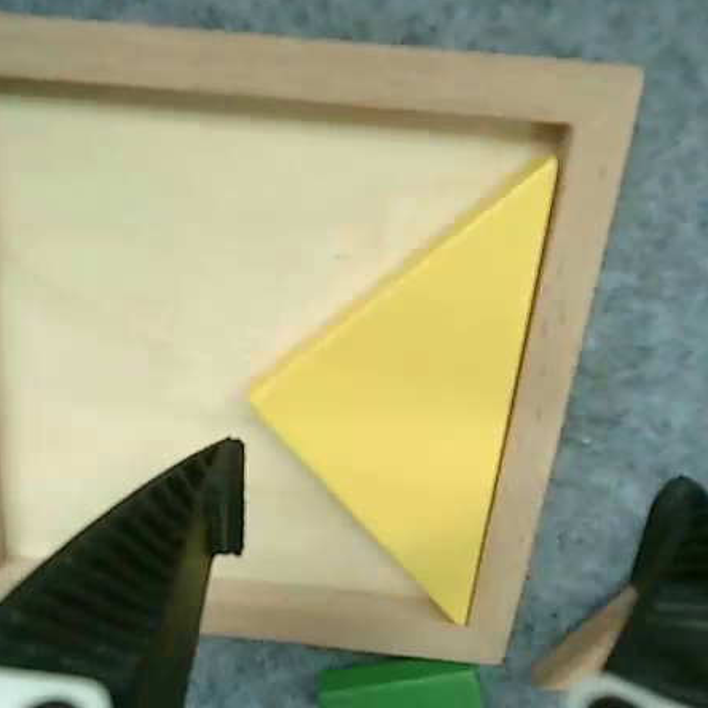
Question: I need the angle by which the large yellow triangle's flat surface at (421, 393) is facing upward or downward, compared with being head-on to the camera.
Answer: 25 degrees downward.

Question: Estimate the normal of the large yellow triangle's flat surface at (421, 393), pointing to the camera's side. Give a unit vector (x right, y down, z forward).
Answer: (0.02, 0.37, -0.93)

